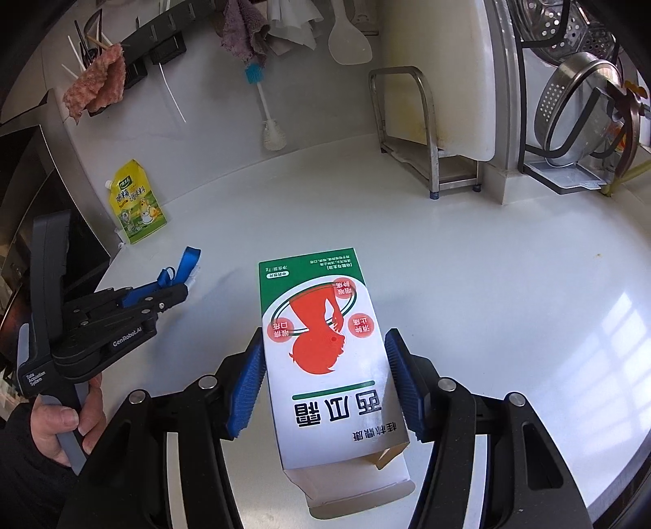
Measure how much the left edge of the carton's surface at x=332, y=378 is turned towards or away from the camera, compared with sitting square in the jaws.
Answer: 1 deg away
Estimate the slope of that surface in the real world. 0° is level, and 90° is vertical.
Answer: 15 deg
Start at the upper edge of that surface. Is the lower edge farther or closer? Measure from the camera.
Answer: closer
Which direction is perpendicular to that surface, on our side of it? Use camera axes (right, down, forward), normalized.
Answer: [-0.01, -0.65, -0.76]
